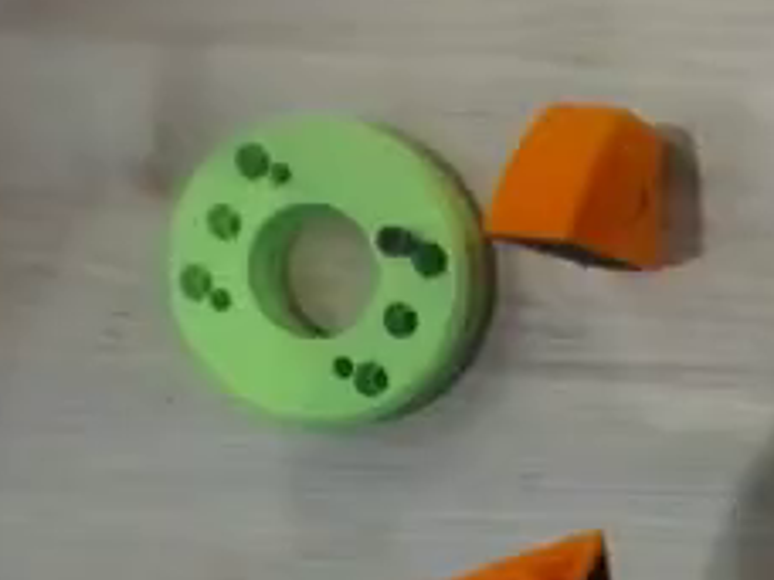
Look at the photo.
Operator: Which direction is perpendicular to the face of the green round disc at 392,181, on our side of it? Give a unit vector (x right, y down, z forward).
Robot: x=-0.41, y=-0.05, z=-0.91
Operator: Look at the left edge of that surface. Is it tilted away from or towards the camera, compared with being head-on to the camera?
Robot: Away from the camera.
